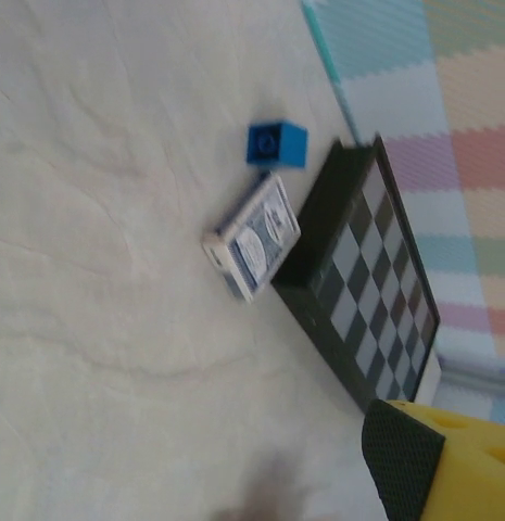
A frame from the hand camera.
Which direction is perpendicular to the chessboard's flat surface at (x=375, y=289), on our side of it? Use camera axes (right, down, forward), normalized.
(0.81, 0.10, -0.58)
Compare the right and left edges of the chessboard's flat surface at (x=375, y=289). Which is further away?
Right
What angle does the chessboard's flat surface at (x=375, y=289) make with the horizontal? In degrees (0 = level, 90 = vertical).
1°
